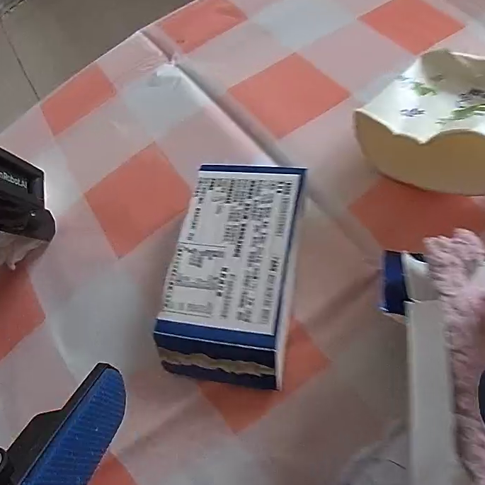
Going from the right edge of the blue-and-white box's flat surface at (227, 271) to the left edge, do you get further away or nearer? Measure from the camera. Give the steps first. Normal (right, down, forward): (-0.23, -0.43, -0.87)
Result: Further away
